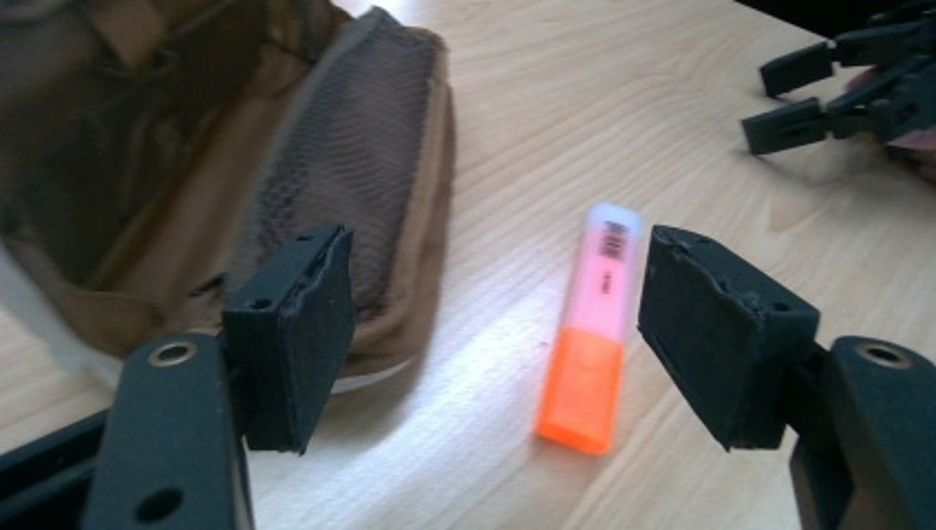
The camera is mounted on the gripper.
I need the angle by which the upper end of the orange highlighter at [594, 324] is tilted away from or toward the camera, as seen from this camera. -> Away by 40 deg
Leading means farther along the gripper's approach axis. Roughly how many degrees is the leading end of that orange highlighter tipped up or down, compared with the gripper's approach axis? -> Up by 31 deg
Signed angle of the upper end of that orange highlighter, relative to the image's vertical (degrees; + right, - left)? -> 10
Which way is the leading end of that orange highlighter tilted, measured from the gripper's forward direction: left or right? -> Right
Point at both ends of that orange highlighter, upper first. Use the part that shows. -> [616, 205] and [571, 448]
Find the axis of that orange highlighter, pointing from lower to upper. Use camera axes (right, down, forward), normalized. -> [0.31, -0.71, 0.63]
